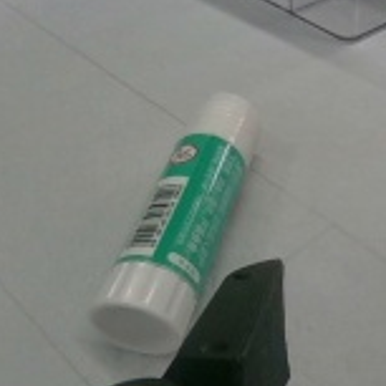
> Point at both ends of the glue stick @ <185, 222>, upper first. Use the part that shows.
<239, 97> and <131, 349>
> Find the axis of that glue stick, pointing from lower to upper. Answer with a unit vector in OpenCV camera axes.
[0.30, -0.69, 0.66]
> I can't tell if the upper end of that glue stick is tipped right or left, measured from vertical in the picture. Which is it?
Right.
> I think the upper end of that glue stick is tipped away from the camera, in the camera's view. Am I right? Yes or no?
Yes.
